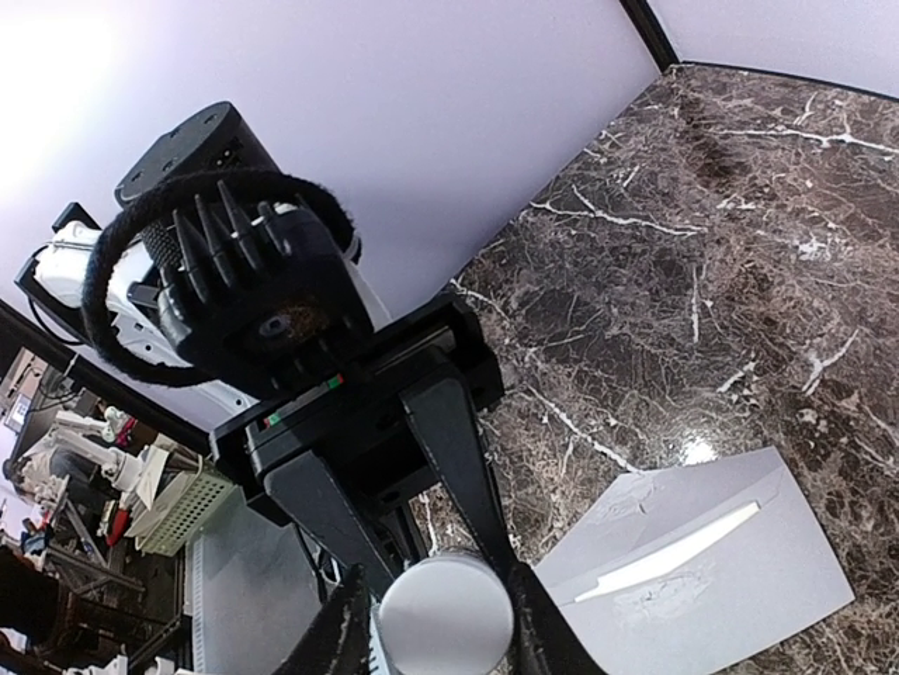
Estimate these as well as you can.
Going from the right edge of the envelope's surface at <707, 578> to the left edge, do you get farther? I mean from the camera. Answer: Yep.
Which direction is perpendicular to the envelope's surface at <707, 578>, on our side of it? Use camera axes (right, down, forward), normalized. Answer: x=-0.61, y=-0.51, z=-0.60
